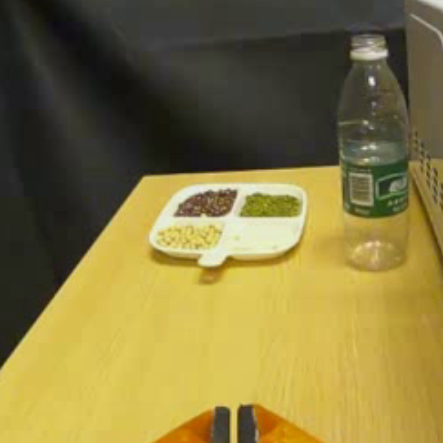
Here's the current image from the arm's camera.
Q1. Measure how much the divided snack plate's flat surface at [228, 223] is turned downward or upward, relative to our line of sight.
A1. Upward by 60°

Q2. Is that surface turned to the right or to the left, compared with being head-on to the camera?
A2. To the left

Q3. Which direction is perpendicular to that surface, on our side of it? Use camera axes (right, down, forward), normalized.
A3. [-0.08, -0.87, -0.49]

